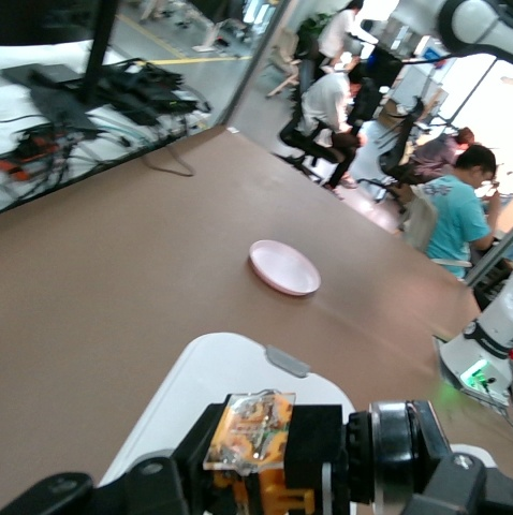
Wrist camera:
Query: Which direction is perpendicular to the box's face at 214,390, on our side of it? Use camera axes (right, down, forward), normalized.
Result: x=0.42, y=-0.74, z=-0.52
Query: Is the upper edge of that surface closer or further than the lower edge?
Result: further
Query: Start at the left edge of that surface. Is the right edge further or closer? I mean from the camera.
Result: further
